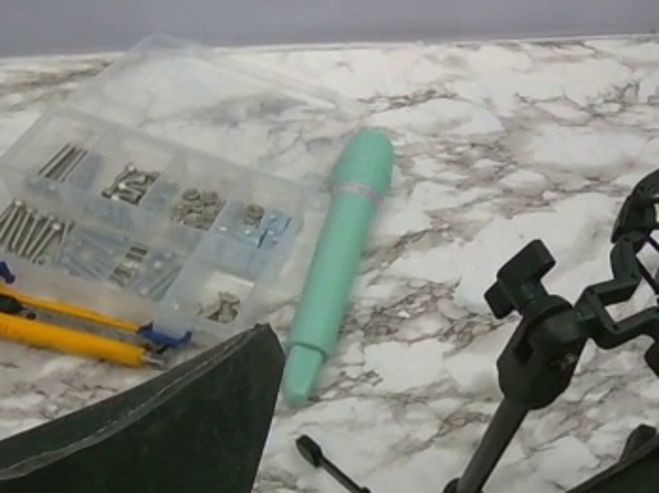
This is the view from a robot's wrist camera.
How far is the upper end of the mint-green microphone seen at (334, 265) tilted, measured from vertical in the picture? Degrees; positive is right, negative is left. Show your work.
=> Ends: upper (376, 130); lower (291, 405)
Result: 17
